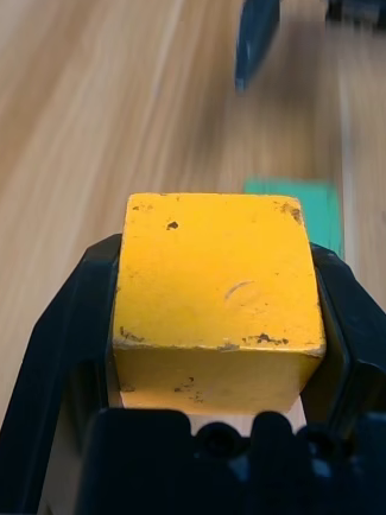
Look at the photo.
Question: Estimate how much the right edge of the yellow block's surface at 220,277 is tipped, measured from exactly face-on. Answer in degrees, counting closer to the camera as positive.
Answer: -4

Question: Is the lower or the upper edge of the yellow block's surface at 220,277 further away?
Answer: The upper edge.

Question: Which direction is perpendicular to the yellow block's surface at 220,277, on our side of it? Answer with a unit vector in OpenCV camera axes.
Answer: [0.01, -0.59, -0.81]

